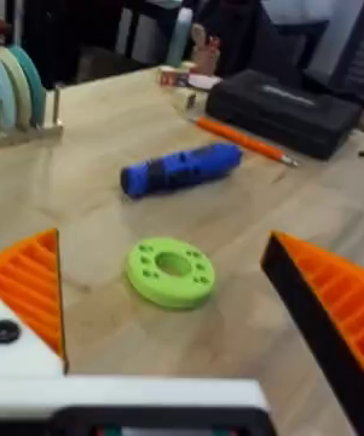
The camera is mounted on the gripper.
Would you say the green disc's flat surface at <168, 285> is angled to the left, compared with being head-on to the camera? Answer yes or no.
No

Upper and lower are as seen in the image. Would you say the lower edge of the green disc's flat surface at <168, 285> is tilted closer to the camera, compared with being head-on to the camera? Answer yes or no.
Yes

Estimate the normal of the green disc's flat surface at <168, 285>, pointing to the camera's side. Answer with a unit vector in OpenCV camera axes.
x=0.27, y=-0.78, z=-0.56

